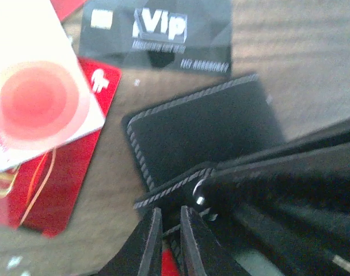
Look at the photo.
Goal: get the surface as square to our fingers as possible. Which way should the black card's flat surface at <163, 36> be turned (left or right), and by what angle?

turn it 10 degrees left

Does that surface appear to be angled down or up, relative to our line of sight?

up

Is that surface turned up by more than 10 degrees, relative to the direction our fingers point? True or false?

true

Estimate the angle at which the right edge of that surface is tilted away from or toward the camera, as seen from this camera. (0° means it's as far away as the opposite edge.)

8 degrees away

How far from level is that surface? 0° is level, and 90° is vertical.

1 degree

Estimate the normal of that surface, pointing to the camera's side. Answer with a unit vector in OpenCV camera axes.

x=0.17, y=-0.16, z=-0.97

